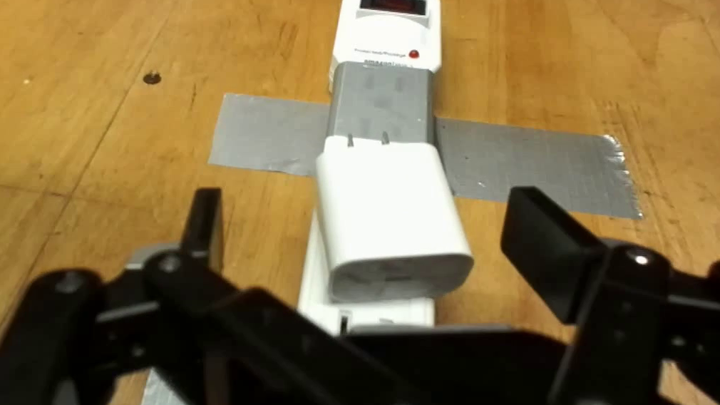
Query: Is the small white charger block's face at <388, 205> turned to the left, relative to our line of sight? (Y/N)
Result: N
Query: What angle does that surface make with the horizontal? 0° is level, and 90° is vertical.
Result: 5 degrees
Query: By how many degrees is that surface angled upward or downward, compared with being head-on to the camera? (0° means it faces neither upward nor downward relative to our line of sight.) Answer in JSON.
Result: {"direction": "up", "degrees": 41}
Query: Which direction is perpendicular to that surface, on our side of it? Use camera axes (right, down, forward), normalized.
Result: (0.09, -0.65, -0.75)
